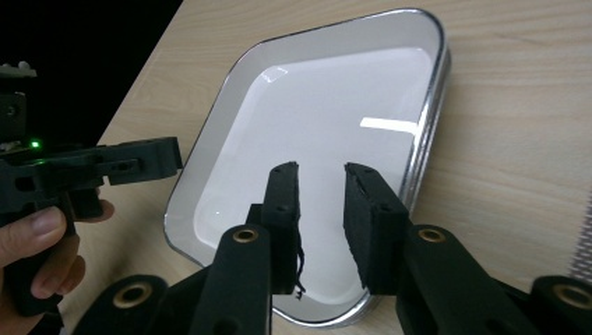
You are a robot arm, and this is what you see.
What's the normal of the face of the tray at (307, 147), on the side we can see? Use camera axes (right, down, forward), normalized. [-0.55, -0.39, -0.73]
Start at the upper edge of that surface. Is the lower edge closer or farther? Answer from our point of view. Closer.
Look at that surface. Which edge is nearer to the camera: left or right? The right edge.
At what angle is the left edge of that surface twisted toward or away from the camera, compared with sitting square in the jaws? 34° away from the camera.
